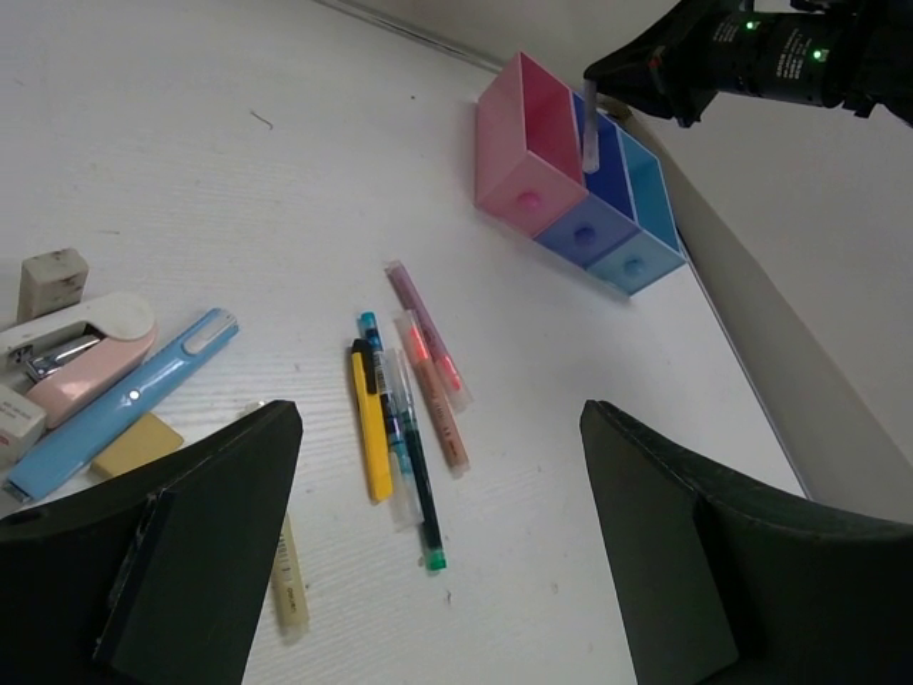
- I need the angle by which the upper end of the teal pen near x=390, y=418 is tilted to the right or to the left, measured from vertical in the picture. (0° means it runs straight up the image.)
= 12 degrees left
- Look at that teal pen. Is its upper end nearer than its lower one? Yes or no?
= No
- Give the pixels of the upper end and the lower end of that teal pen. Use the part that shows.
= x=369, y=311 and x=413, y=528
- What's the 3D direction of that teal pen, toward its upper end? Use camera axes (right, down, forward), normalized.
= (-0.23, -0.92, 0.31)
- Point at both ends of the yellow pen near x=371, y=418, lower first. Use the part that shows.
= x=384, y=500 and x=360, y=338
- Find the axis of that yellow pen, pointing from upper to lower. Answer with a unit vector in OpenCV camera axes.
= (0.19, 0.91, -0.37)
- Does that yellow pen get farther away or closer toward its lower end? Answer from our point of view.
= Closer
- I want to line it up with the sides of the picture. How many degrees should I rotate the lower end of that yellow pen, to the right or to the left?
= Turn it 8 degrees left
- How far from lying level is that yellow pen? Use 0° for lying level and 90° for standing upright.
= 2 degrees
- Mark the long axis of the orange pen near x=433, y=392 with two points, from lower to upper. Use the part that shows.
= x=464, y=473 and x=402, y=313
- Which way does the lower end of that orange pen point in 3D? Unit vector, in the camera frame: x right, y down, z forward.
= (0.36, 0.88, -0.30)
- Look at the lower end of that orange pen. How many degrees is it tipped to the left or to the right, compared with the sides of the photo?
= 21 degrees right
